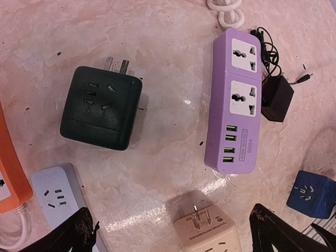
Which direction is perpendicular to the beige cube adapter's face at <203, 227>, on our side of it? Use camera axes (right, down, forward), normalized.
[-0.33, -0.94, -0.10]

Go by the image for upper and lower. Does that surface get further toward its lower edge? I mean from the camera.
No.

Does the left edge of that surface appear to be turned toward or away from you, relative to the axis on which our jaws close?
Away.

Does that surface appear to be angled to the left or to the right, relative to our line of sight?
Left.

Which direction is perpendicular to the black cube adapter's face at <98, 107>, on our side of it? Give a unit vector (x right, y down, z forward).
[0.17, -0.02, -0.98]

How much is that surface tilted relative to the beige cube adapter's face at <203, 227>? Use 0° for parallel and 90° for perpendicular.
86 degrees.

